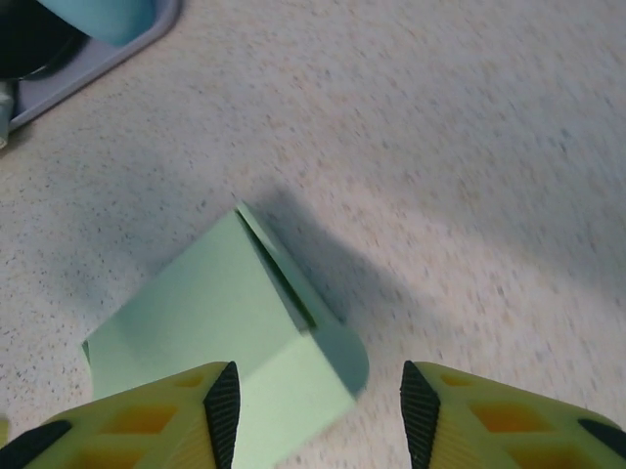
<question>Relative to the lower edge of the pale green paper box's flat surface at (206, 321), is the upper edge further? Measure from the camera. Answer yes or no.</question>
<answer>Yes</answer>
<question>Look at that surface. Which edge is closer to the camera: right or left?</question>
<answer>Right</answer>
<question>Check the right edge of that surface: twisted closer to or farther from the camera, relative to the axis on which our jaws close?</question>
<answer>Closer</answer>
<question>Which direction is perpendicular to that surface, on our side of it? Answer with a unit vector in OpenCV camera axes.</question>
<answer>[-0.47, -0.39, -0.80]</answer>
